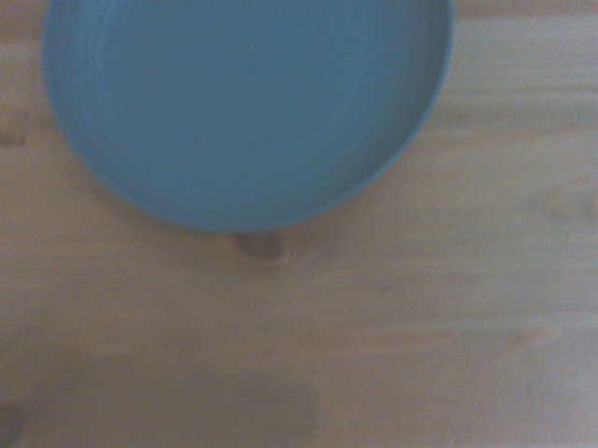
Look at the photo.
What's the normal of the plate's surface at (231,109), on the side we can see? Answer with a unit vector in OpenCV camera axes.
(-0.03, -0.29, -0.96)

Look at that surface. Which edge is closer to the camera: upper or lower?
The lower edge

